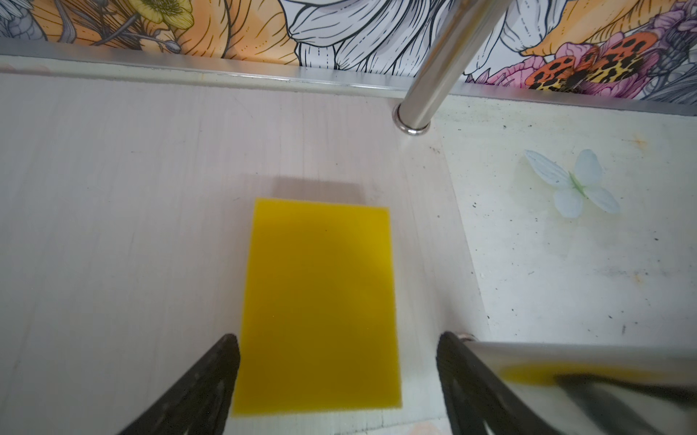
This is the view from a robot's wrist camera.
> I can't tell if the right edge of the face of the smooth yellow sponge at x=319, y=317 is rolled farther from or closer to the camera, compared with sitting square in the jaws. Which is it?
farther
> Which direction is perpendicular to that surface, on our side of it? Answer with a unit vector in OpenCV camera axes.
x=0.19, y=-0.33, z=-0.92
